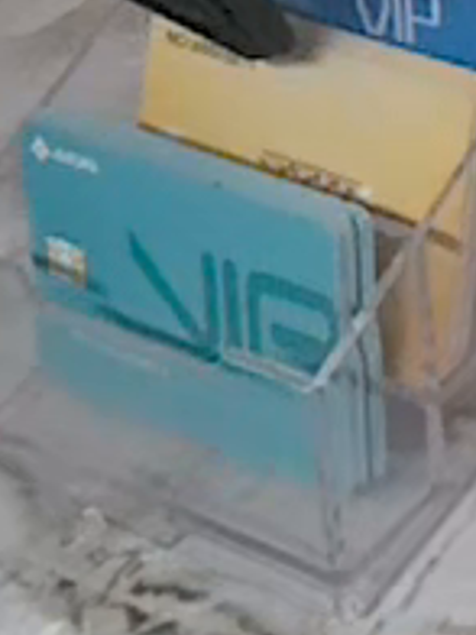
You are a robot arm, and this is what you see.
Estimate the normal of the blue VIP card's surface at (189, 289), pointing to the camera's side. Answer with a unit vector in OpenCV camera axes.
[-0.72, 0.26, -0.64]
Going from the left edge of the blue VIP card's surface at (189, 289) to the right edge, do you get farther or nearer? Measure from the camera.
Nearer.
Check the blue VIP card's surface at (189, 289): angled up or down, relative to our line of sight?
Down.
